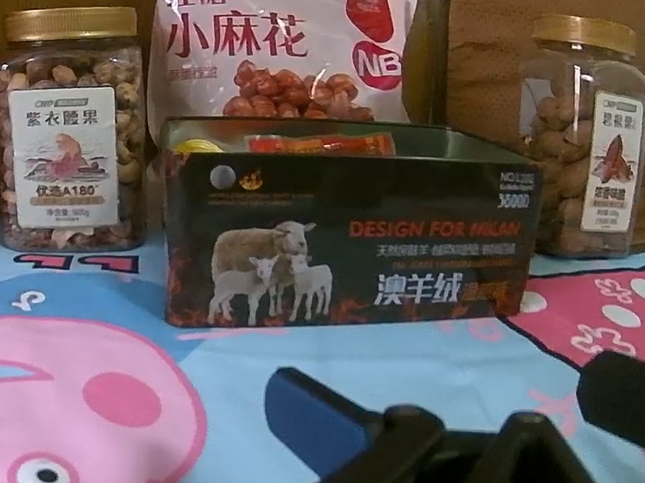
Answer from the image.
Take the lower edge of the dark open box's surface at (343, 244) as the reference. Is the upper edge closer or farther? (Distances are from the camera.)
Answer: Closer.
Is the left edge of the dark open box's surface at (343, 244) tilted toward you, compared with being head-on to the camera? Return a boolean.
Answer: True
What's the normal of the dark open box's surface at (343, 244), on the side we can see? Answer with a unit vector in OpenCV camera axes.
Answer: (0.27, 0.32, -0.91)
